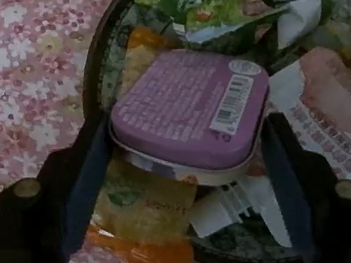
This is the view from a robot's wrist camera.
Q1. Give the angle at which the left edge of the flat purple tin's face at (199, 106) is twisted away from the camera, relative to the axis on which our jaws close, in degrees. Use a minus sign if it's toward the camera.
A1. 0

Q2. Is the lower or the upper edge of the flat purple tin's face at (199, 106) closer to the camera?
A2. lower

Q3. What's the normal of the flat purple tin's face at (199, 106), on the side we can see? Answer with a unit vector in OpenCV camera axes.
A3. (-0.01, -0.71, -0.70)

